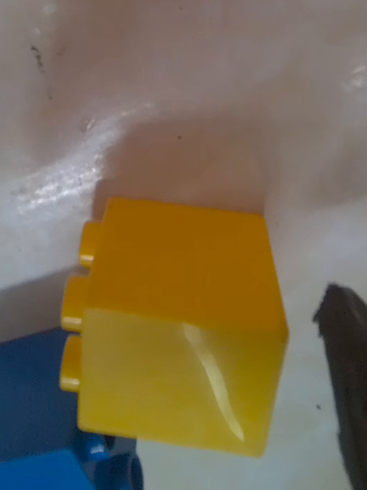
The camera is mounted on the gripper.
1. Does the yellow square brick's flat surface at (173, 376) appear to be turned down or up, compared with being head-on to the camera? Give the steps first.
Normal (right, down, forward): (-0.03, 0.62, -0.78)
Result: Down.
